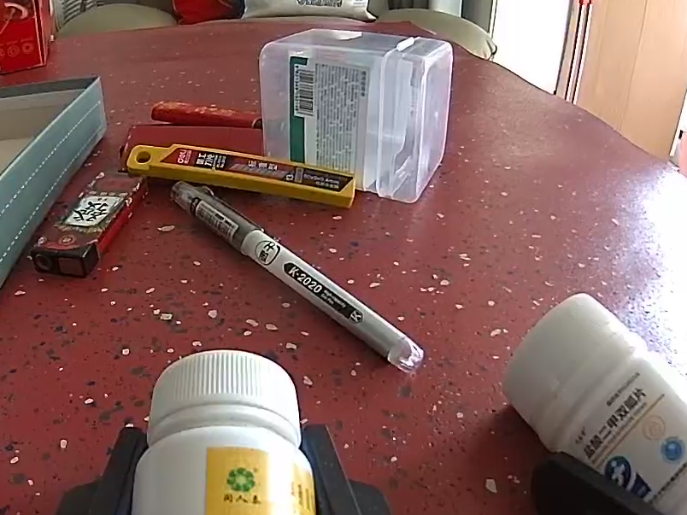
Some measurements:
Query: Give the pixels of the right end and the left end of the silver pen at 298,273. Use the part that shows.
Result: 418,366 and 174,184
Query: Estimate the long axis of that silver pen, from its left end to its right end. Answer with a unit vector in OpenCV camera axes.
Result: [0.71, 0.48, -0.52]
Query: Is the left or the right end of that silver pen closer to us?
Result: the right end
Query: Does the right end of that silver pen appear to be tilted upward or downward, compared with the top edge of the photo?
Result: downward
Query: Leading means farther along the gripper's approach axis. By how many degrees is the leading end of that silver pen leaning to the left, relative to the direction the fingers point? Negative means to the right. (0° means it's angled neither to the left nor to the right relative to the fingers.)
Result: 38
